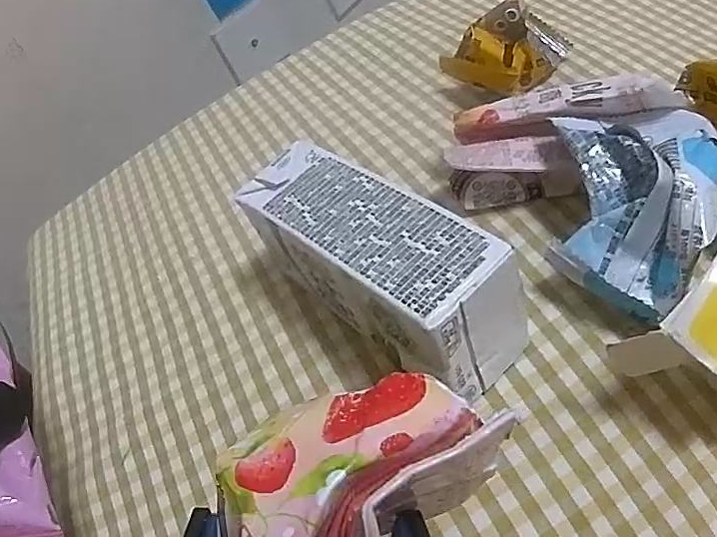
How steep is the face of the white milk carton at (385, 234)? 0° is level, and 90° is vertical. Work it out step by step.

Normal (right, down, forward): [-0.32, -0.63, -0.71]
Up: [-0.33, -0.61, -0.72]
Result: 1°

